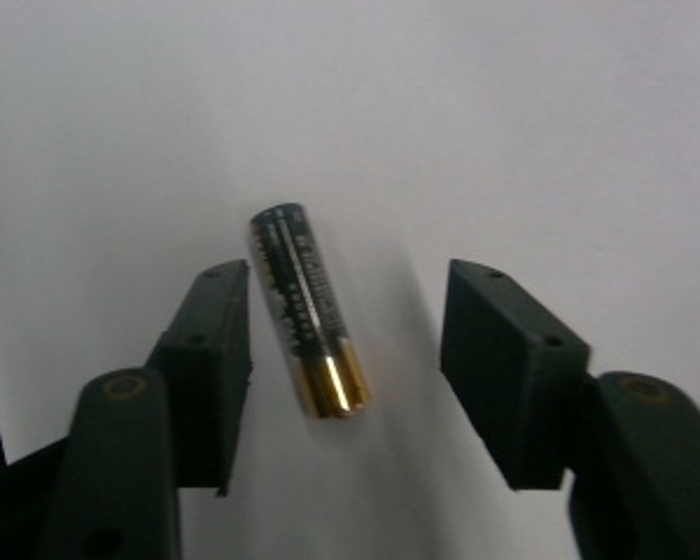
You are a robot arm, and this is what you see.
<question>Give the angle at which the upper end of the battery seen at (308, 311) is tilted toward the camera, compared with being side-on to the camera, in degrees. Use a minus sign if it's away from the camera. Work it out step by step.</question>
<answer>Ends: upper (271, 208); lower (346, 416)
Axis, lower to upper (right, down, forward): (-0.35, -0.93, 0.10)
Result: -4</answer>
